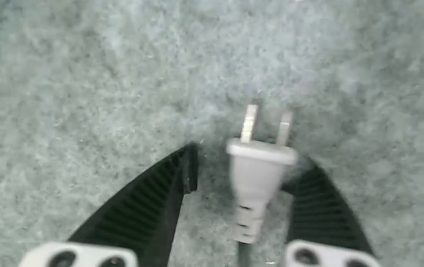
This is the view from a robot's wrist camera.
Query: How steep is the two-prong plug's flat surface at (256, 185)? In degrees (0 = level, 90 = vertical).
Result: 3°
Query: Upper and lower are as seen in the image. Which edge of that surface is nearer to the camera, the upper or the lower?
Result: upper
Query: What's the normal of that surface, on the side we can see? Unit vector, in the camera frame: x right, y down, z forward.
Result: (-0.01, 0.46, -0.89)
